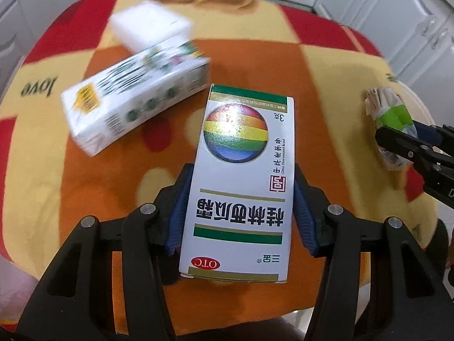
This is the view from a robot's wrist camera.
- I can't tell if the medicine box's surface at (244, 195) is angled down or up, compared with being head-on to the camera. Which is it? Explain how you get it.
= Normal (right, down, forward): [0.06, -0.25, -0.97]
Result: up
